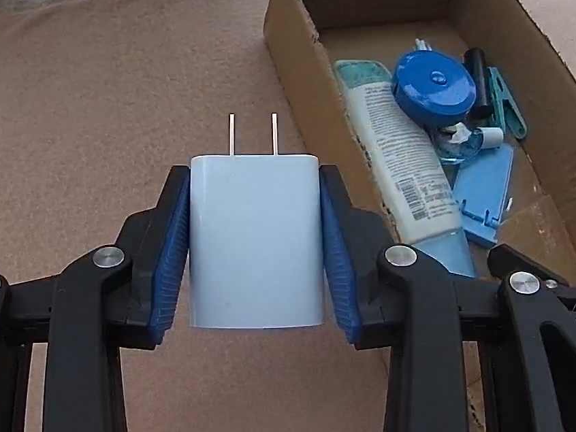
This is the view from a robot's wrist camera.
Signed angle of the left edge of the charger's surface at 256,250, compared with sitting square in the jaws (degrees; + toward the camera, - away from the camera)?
0
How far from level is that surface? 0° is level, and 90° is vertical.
15 degrees
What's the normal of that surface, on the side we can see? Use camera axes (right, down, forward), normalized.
(0.09, -0.10, -0.99)
